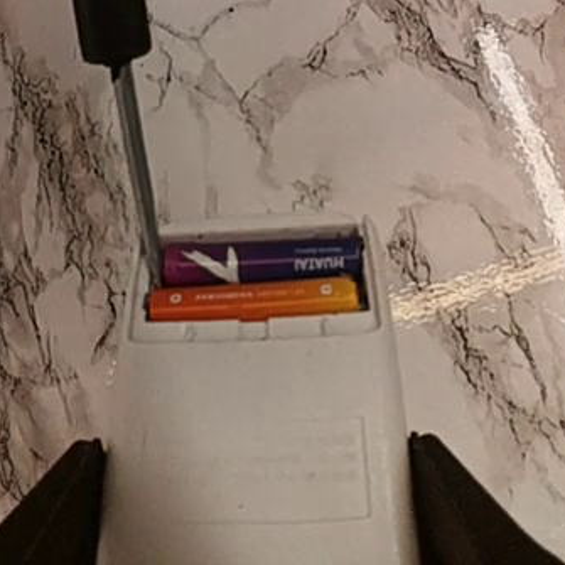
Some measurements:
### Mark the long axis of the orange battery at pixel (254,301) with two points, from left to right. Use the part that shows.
(148,306) and (359,293)

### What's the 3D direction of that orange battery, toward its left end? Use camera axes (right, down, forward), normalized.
(-1.00, 0.07, 0.03)

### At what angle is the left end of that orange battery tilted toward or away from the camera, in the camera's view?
Away from the camera by 5°.

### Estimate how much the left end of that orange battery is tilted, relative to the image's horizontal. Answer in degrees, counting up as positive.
-3

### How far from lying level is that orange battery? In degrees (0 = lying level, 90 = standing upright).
9°.

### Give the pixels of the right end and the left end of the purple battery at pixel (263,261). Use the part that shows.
(362,255) and (163,265)

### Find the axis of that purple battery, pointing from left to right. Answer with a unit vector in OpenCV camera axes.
(1.00, -0.05, -0.04)

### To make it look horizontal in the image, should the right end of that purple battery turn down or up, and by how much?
Turn it down by 3°.

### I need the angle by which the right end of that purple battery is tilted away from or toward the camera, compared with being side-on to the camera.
Toward the camera by 4°.

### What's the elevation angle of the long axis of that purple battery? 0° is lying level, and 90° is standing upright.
9°.

